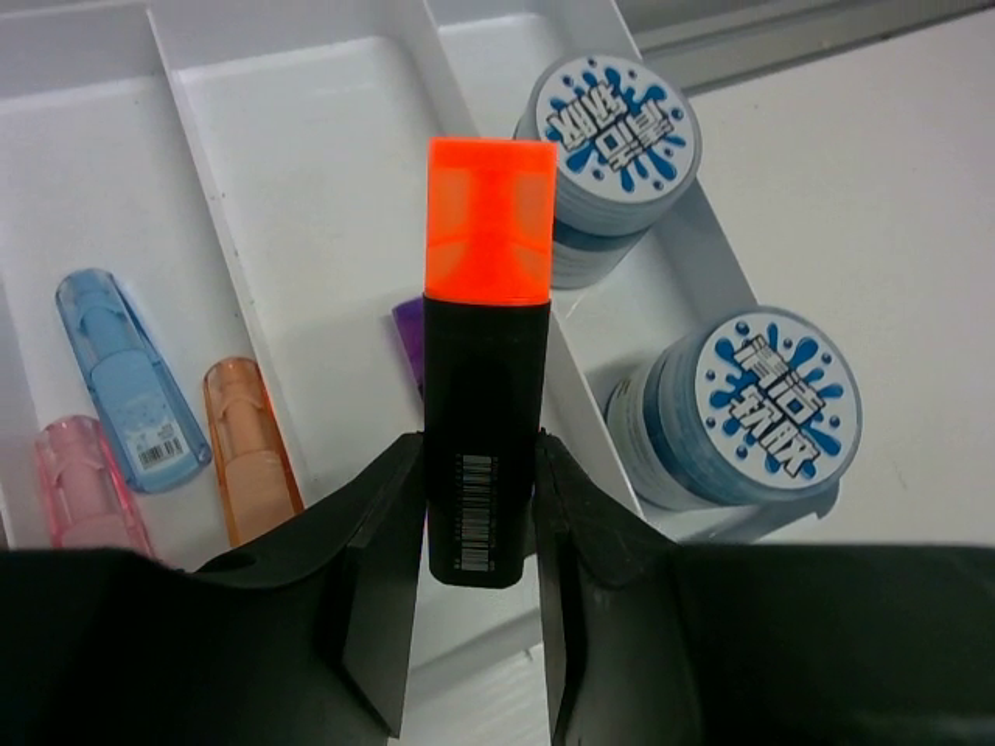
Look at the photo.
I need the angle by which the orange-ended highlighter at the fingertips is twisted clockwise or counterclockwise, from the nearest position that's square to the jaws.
4° CW
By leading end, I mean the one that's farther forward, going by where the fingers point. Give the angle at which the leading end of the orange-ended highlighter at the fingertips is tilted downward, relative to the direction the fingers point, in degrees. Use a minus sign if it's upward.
-61
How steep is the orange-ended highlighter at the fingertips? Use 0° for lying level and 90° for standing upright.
35°
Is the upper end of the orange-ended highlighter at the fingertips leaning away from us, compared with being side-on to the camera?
no
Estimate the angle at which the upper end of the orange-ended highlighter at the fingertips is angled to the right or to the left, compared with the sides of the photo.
3° right
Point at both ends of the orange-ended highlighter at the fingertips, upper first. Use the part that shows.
(x=495, y=140) and (x=472, y=586)
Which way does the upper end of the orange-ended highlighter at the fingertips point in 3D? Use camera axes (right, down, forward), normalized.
[0.06, -0.93, -0.35]
